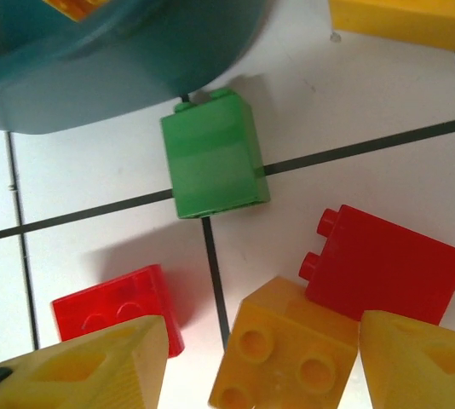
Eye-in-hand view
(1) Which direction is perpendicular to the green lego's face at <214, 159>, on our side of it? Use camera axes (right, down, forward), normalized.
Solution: (-0.36, -0.02, -0.93)
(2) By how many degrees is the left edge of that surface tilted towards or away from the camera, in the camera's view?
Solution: Away from the camera by 24 deg.
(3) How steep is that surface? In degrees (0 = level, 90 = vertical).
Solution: 1 deg.
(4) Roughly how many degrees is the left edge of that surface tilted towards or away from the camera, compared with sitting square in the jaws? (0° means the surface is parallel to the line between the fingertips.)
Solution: Away from the camera by 16 deg.
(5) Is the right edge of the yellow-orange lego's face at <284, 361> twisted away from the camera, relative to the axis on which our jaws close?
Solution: No.
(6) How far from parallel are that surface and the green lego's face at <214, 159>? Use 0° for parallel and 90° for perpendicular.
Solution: 2 deg.
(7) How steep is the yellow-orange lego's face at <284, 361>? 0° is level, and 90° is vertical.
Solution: 3 deg.
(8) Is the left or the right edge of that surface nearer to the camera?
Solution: The right edge.
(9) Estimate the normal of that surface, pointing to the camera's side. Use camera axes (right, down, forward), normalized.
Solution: (-0.33, 0.00, -0.94)
